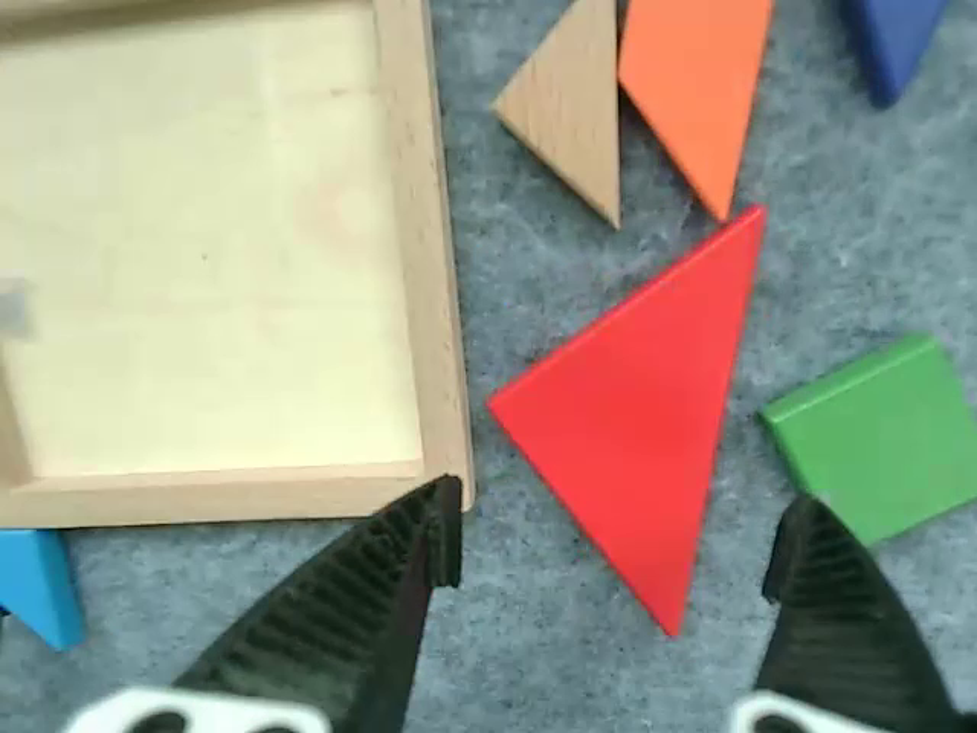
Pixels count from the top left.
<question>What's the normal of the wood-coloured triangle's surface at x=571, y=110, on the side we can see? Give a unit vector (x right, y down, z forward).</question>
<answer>[-0.19, 0.20, -0.96]</answer>
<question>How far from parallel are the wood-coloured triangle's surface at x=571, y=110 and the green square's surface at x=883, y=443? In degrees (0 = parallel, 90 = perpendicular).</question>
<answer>1°</answer>
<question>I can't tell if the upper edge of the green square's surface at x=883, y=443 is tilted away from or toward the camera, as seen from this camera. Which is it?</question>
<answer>toward</answer>
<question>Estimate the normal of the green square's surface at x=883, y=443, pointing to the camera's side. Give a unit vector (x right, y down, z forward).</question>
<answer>[-0.16, 0.20, -0.97]</answer>
